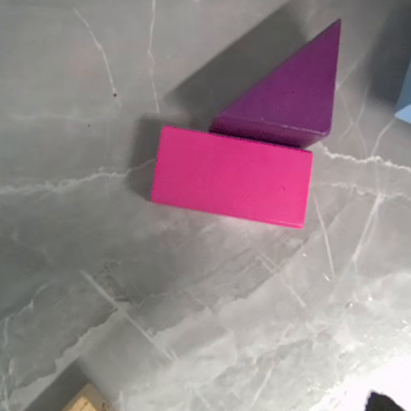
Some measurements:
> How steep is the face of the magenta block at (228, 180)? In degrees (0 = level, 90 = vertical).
4°
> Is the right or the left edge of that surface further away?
right
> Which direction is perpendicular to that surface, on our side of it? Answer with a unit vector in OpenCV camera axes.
[0.09, 0.01, -1.00]
